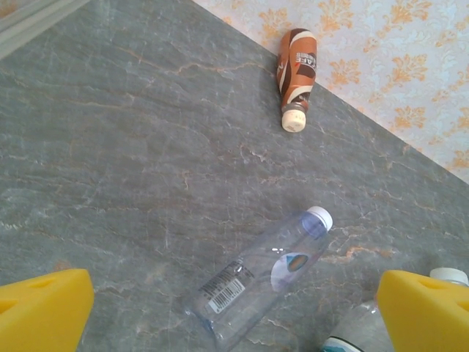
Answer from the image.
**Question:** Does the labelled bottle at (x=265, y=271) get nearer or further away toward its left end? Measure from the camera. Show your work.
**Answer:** Ends: left (x=200, y=335); right (x=326, y=211)
Axis, right to left (right, down, forward): (-0.67, 0.40, -0.62)
Result: Nearer.

